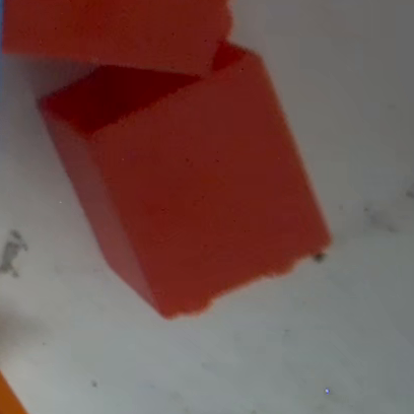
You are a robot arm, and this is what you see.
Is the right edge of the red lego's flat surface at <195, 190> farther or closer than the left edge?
Farther

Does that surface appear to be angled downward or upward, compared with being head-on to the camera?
Down

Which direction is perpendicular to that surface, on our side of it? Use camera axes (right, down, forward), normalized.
(0.57, 0.43, -0.71)

